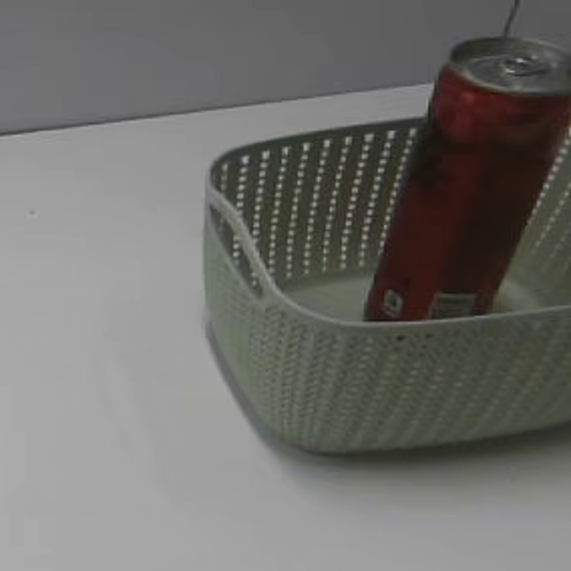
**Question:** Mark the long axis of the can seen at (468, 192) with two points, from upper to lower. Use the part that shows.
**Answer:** (526, 39) and (413, 332)

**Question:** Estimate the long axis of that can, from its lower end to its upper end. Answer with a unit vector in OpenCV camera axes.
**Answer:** x=0.16, y=-0.77, z=-0.62

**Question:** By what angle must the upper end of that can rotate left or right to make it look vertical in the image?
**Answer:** Turn it left by 21°

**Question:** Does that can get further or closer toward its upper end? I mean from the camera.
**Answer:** Closer

